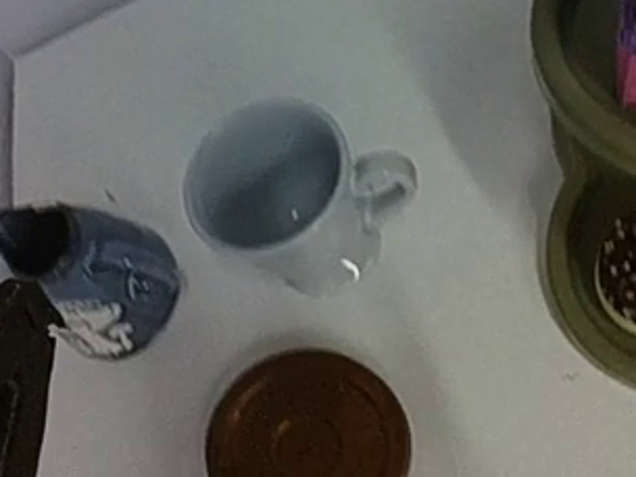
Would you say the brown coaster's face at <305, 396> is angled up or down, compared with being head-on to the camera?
up

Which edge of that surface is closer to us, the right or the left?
the right edge

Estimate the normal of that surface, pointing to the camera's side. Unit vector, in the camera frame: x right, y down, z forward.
(-0.34, -0.34, -0.88)

